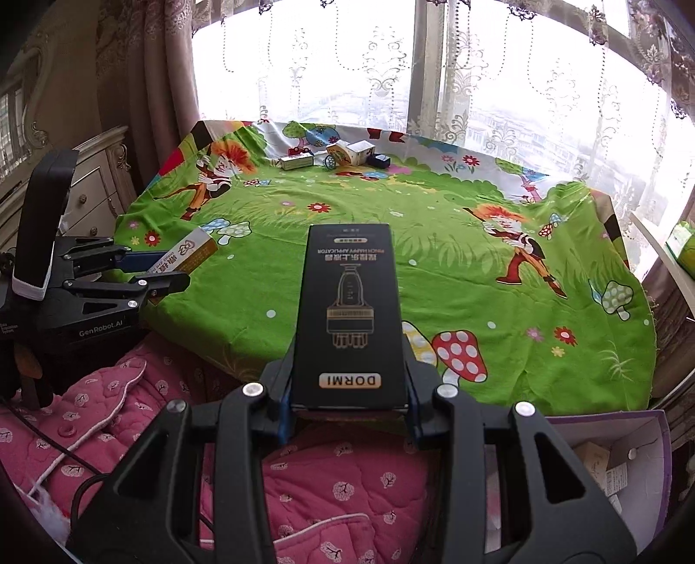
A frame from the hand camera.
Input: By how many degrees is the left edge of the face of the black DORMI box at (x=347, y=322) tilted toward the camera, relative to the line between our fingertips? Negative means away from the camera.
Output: -2
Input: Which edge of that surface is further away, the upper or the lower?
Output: the upper edge
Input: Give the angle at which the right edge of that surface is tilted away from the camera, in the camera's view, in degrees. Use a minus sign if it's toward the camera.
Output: -2
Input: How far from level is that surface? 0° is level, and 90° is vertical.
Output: 14°
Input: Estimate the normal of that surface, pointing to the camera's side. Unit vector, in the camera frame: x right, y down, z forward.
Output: [-0.04, -0.56, -0.83]
